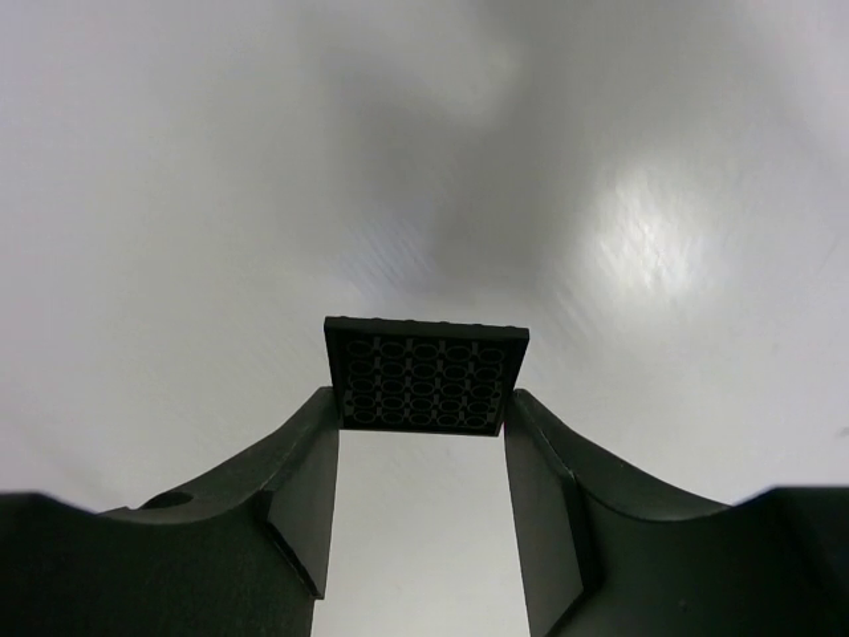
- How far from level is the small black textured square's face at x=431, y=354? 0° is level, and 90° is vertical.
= 22°
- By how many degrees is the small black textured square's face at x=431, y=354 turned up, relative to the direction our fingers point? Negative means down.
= 3
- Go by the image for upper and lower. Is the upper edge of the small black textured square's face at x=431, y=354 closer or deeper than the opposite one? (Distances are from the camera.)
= Closer
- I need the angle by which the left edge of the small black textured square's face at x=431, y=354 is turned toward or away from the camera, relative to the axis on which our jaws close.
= Away from the camera by 1°
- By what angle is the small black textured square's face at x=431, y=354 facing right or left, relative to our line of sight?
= Left by 1°
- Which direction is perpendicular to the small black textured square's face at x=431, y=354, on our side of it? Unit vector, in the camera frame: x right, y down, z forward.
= (-0.02, 0.72, -0.70)
